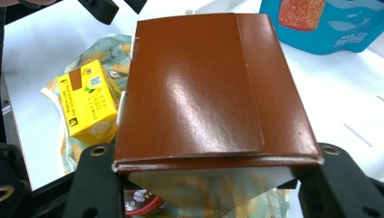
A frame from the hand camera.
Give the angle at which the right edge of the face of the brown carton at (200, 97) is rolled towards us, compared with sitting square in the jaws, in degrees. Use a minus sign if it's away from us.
4
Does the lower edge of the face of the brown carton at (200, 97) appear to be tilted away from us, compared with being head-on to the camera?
Nope
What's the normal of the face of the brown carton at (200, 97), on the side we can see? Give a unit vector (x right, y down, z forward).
(-0.06, -0.51, -0.86)
